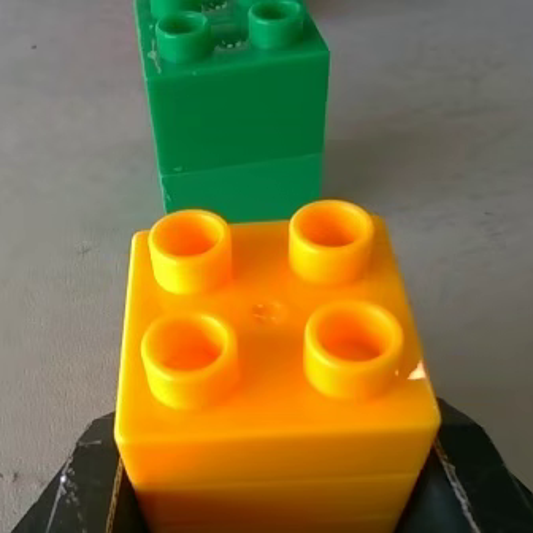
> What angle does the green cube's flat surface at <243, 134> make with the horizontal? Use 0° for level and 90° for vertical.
88 degrees
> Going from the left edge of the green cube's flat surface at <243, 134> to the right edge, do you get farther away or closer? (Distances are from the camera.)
farther away
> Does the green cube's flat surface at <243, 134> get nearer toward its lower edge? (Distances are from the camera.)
no
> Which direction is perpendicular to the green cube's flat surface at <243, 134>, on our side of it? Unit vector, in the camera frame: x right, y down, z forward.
x=0.15, y=0.70, z=-0.70
